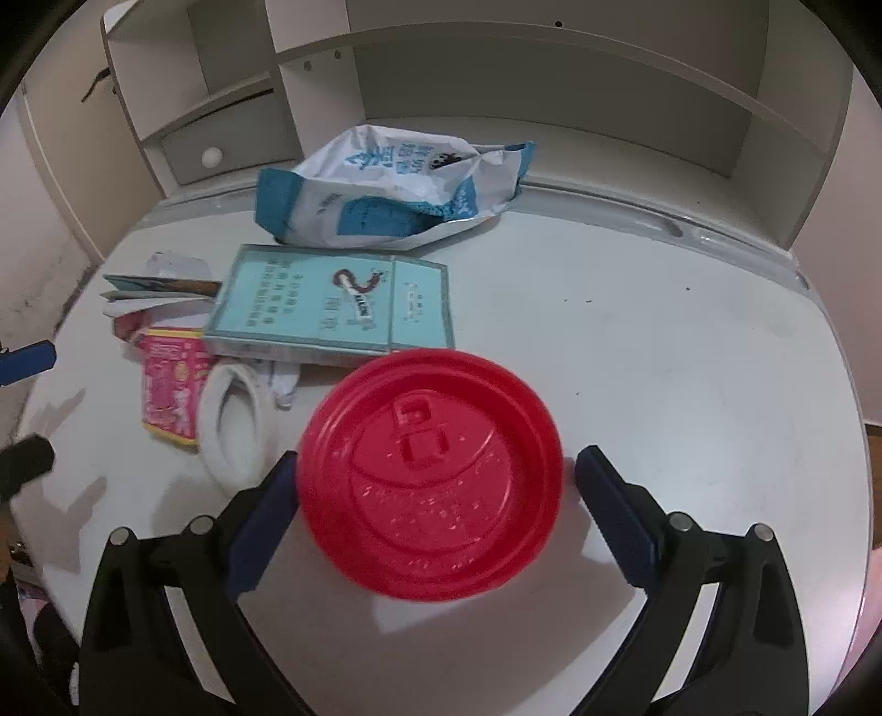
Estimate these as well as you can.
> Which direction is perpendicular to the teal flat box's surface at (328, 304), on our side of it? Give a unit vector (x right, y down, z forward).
[0.21, -0.47, -0.86]
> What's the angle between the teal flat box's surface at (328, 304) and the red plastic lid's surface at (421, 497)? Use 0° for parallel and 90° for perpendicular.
11°.
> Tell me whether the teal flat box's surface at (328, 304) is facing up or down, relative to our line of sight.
Up.
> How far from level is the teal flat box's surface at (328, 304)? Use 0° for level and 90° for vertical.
16°.
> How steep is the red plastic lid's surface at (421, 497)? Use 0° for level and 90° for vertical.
8°.
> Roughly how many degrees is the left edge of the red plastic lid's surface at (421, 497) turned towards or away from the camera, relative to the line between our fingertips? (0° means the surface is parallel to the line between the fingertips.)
2° towards.
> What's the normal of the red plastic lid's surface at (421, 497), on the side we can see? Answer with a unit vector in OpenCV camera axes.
[0.03, -0.44, -0.90]
